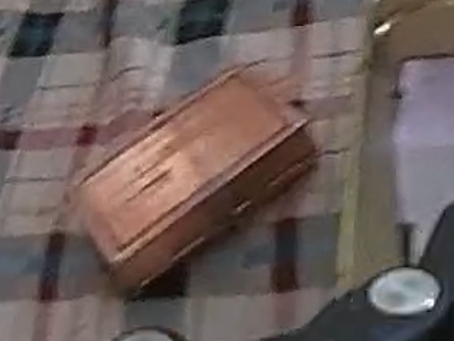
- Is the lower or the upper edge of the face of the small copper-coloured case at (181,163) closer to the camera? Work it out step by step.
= Normal (right, down, forward): x=-0.35, y=-0.62, z=-0.70
Result: lower
